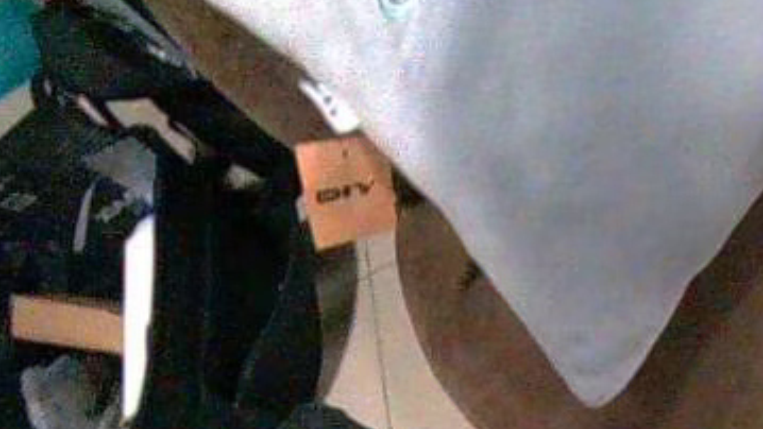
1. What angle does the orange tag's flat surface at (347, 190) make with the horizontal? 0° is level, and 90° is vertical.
64 degrees.
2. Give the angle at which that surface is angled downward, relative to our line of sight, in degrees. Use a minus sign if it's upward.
11
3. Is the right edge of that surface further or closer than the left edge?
Further.
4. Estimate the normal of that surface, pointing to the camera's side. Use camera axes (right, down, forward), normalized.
[0.21, 0.21, -0.96]
